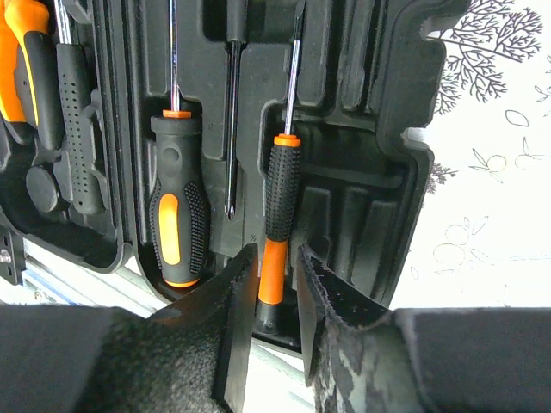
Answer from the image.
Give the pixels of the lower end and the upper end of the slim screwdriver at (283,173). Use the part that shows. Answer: (267,331) and (301,0)
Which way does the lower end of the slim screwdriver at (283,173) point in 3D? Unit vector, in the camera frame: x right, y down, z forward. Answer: x=-0.09, y=0.96, z=0.28
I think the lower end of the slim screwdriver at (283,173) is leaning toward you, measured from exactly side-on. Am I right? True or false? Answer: False
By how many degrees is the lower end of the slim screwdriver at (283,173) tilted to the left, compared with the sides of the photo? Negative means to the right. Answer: 6
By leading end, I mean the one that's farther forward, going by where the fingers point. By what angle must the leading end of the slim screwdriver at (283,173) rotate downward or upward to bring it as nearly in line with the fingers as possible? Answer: Turn it 57 deg down
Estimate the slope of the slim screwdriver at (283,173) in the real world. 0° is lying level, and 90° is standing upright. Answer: 0 deg
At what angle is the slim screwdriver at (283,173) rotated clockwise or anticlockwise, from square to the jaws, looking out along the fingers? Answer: 7 deg clockwise
